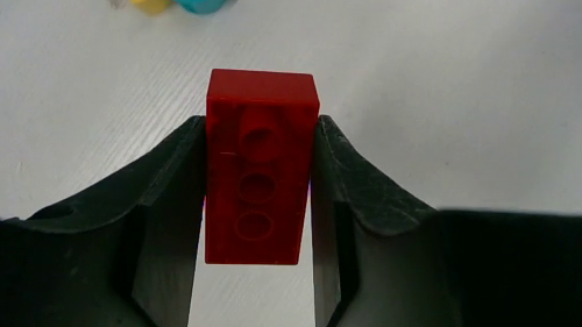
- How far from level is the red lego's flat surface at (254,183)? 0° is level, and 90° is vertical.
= 33°.
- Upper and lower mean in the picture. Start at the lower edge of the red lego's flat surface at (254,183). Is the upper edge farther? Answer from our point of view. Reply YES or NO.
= NO
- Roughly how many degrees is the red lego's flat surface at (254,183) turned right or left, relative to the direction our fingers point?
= 0°.
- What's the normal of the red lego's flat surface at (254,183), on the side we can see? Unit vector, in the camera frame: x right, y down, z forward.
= [0.04, 0.60, -0.80]
